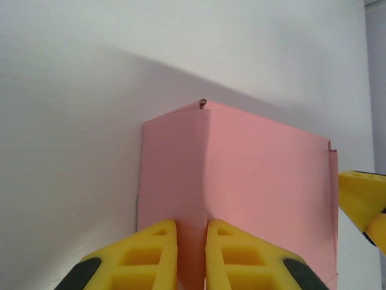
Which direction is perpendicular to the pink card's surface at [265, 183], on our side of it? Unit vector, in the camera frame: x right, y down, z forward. (0.70, -0.05, -0.71)
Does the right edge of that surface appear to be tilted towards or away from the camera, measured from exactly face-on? away from the camera
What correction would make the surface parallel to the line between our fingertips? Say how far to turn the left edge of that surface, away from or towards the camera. turn it away from the camera by 45 degrees
